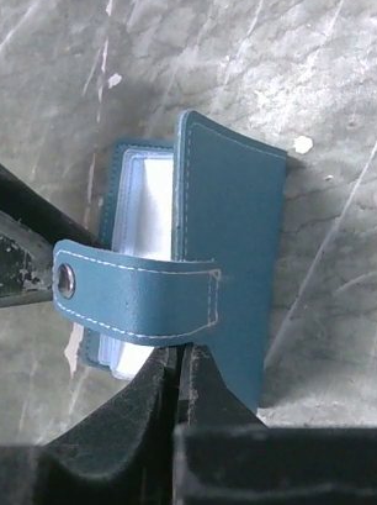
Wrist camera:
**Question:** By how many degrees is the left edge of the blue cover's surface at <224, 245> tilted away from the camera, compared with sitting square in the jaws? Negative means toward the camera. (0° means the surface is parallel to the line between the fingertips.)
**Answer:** -58

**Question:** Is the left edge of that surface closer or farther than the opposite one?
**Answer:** Closer.

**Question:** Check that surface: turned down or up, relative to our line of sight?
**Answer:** Down.

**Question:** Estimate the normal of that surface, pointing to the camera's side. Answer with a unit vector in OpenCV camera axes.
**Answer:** [0.83, 0.10, -0.55]

